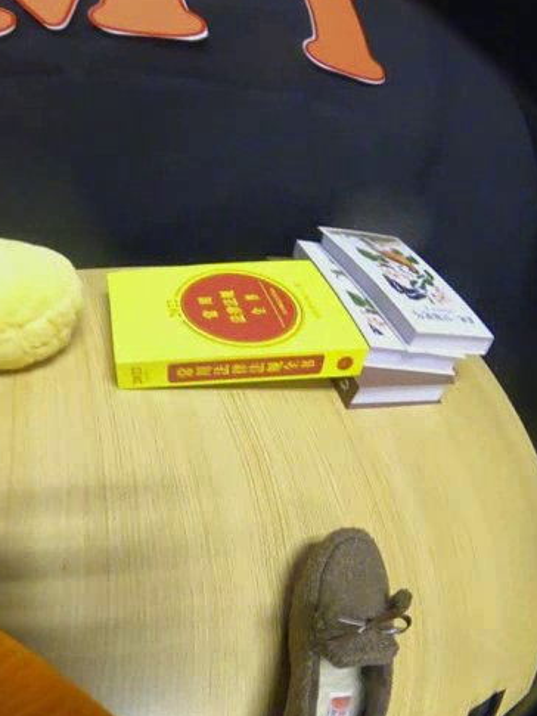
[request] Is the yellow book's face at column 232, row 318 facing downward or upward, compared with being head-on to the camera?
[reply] up
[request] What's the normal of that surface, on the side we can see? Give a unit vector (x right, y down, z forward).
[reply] x=0.11, y=-0.72, z=-0.69
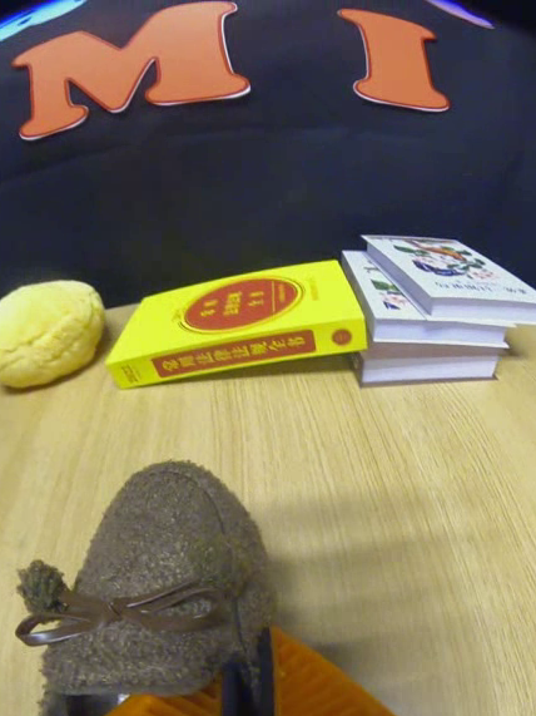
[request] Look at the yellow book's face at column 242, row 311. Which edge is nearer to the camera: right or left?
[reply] right
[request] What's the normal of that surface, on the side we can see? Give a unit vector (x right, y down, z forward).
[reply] x=-0.23, y=-0.80, z=-0.56
